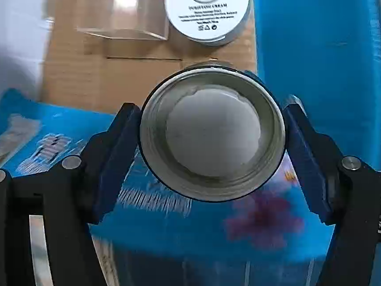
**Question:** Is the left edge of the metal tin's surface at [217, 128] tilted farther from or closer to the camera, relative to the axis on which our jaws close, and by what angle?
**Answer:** Farther by 7°.

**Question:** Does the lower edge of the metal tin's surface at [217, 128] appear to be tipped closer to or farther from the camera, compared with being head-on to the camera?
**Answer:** Farther.

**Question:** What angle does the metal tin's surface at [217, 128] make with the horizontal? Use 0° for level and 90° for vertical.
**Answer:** 11°.

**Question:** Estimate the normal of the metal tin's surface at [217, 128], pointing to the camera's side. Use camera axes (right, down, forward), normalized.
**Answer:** [-0.19, 0.40, -0.89]

